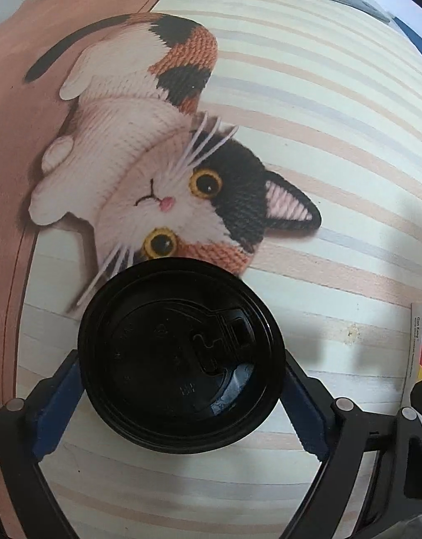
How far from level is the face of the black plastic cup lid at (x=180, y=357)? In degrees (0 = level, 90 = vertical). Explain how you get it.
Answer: Normal (right, down, forward): [0.06, -0.15, -0.99]
Up: [0.07, -0.13, -0.99]
Result: 1 degree.
